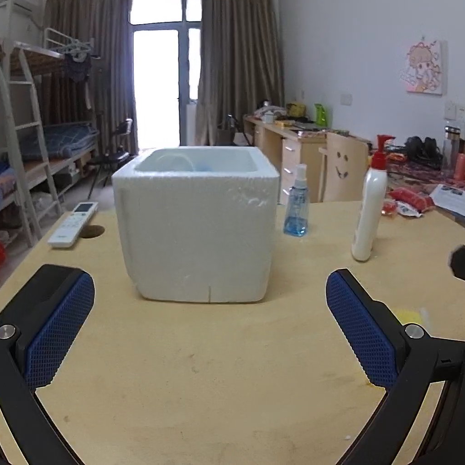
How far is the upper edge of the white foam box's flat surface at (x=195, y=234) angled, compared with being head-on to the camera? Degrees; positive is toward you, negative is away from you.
28
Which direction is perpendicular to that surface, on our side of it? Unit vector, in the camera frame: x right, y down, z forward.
[0.05, 0.46, -0.89]
